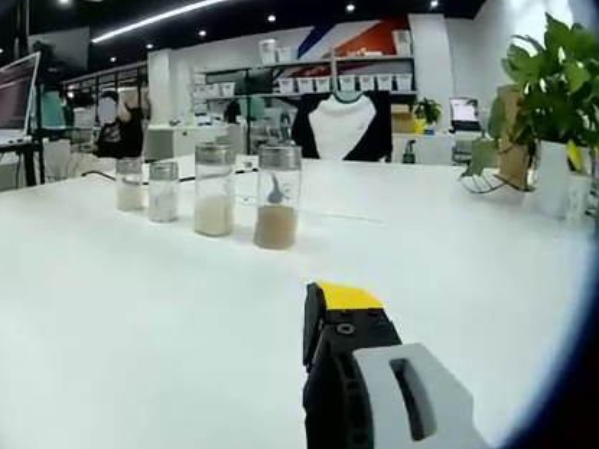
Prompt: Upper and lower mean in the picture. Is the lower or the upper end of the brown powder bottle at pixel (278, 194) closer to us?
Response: The upper end.

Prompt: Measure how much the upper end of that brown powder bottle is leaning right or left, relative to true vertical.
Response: Left by 1°.

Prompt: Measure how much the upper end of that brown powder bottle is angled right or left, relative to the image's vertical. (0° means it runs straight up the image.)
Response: Right by 2°.

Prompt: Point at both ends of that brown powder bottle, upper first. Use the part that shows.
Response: (279, 139) and (274, 248)

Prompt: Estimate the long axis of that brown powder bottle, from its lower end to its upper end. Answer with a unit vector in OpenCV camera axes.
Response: x=0.07, y=-0.94, z=-0.32

